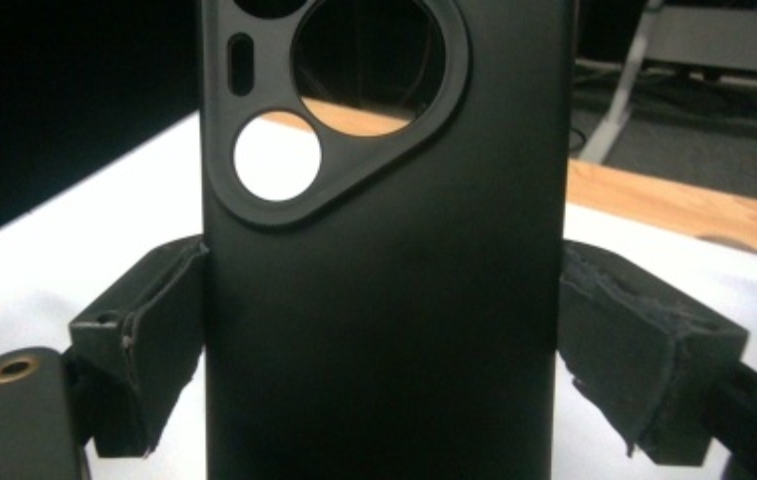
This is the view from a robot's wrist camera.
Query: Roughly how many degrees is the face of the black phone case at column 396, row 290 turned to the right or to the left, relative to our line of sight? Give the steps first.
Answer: Normal (right, down, forward): x=0.06, y=0.12, z=-0.99
Result: 6° right
